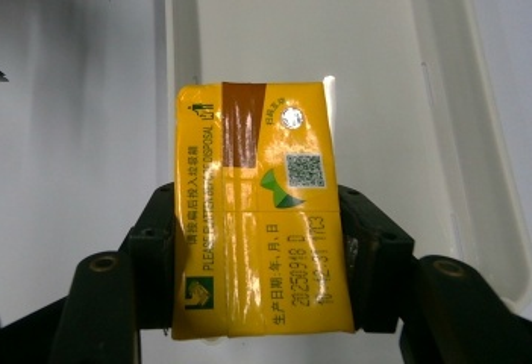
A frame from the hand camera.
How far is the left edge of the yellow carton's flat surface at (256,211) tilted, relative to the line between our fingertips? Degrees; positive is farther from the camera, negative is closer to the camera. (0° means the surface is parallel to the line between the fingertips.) 2
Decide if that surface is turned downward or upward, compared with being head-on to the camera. Upward
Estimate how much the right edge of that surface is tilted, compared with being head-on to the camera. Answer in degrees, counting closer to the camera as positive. -5
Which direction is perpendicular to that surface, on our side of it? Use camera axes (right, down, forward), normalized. [0.10, -0.24, -0.97]
